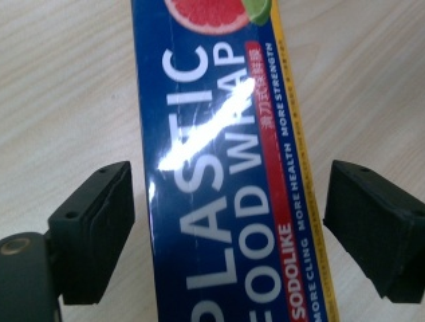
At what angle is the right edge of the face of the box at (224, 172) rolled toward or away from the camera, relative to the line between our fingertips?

6° away

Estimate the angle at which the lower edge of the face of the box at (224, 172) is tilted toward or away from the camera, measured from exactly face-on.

9° toward

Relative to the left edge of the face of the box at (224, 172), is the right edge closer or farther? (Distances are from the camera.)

farther

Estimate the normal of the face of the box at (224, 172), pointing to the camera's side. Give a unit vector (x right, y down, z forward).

x=0.14, y=-0.19, z=-0.97

